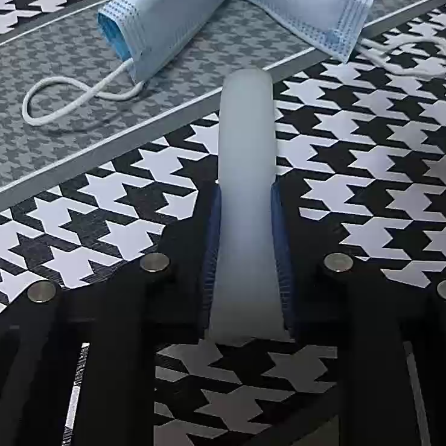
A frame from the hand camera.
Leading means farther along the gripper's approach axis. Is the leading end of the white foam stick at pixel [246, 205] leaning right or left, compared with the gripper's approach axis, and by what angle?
0°
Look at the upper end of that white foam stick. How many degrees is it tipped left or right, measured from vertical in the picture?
0°
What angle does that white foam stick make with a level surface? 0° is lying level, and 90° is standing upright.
3°
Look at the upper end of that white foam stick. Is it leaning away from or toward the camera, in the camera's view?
away from the camera
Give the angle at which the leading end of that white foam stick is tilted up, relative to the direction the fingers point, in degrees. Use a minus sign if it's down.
30
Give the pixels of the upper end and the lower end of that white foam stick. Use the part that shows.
[245, 69] and [247, 340]
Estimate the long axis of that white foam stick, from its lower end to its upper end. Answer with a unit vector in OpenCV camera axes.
[0.03, -0.91, 0.42]
